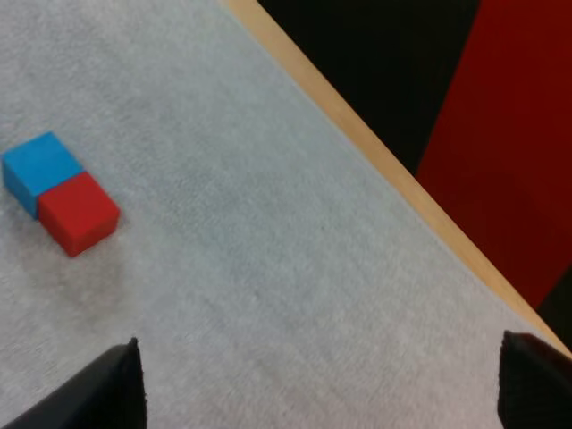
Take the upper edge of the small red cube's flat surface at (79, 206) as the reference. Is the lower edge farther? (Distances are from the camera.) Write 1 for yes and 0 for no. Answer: 0
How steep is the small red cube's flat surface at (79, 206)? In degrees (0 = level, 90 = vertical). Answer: 1°.
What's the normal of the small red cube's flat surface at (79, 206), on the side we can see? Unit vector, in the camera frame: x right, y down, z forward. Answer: x=0.36, y=-0.41, z=-0.84
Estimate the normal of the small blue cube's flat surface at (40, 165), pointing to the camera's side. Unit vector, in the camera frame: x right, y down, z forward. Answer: x=0.34, y=-0.42, z=-0.84
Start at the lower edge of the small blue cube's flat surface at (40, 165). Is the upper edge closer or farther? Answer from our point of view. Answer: Farther.
